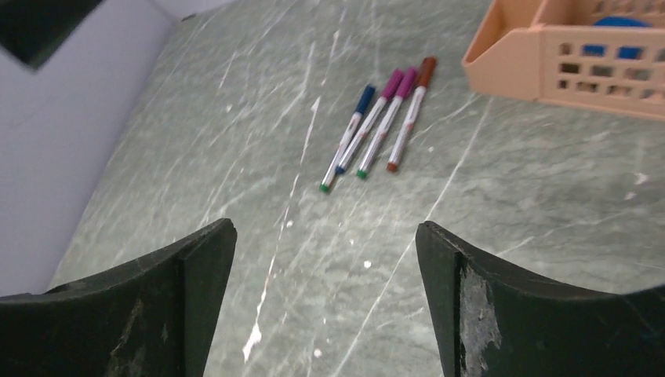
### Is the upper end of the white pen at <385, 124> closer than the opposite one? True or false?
False.

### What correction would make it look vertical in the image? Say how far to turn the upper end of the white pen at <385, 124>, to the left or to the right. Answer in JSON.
{"turn": "left", "degrees": 27}

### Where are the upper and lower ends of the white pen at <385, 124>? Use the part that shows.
<414, 68> and <358, 177>

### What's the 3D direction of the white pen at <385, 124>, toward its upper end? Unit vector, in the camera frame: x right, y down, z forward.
x=0.46, y=-0.88, z=0.12

